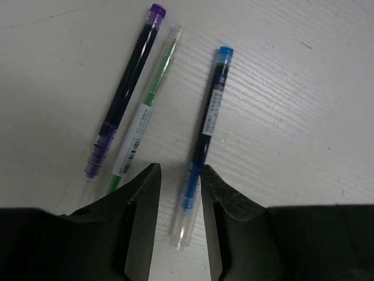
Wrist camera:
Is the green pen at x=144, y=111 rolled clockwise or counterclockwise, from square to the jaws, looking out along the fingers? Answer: Clockwise.
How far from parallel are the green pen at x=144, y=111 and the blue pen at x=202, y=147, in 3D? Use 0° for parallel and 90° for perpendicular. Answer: 12°.
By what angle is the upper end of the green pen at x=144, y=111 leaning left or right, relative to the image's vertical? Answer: Right by 22°.
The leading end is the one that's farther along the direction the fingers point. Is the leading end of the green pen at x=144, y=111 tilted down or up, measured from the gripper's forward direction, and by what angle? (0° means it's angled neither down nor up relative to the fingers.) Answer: Up by 41°.
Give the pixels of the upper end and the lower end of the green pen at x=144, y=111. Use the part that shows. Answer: x=180, y=26 and x=110, y=194
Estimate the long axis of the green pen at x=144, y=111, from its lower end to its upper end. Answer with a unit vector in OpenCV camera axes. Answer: x=0.39, y=-0.92, z=-0.03
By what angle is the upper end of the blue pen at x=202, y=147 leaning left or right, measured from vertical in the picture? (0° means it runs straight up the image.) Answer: Right by 14°.
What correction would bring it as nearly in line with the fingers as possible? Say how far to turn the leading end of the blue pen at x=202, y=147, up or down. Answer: Turn it down by 48°.
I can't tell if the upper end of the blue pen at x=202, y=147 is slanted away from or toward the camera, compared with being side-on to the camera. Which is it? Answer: Toward.
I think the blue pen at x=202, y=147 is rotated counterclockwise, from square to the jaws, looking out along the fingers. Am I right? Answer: No.
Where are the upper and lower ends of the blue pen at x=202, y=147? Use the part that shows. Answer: x=227, y=47 and x=177, y=249
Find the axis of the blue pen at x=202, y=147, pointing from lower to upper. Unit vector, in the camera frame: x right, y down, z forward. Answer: x=0.23, y=-0.96, z=-0.14
